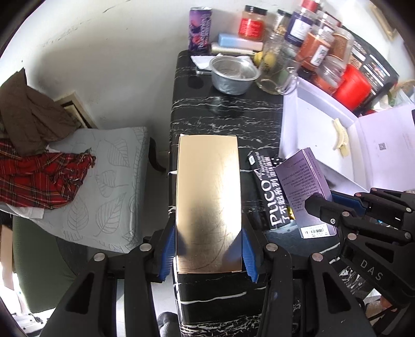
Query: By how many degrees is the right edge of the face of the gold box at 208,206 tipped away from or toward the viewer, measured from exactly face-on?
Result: away by 3 deg
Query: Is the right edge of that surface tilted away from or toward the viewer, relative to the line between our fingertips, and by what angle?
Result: away by 2 deg
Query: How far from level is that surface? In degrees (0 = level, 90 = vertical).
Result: 6 deg
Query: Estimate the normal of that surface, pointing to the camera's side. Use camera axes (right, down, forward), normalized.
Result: x=0.05, y=-0.29, z=-0.95
